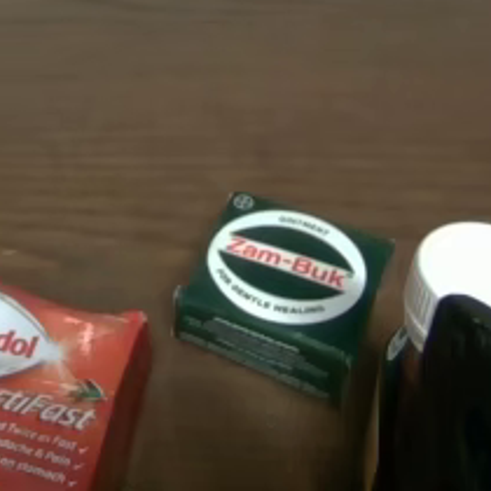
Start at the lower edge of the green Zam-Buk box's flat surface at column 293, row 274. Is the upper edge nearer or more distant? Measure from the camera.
more distant
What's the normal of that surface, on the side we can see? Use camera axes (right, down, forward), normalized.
[0.00, -0.65, -0.76]
